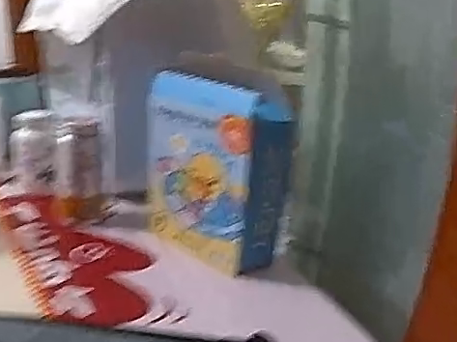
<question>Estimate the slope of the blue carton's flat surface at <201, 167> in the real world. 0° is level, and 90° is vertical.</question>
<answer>89 deg</answer>
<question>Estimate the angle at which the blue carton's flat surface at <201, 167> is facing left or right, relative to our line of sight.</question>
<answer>42 deg left</answer>
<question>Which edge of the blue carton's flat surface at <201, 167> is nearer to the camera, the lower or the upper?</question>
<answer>upper</answer>
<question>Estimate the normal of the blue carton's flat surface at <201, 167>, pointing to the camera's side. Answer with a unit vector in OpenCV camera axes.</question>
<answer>x=-0.63, y=0.12, z=-0.77</answer>
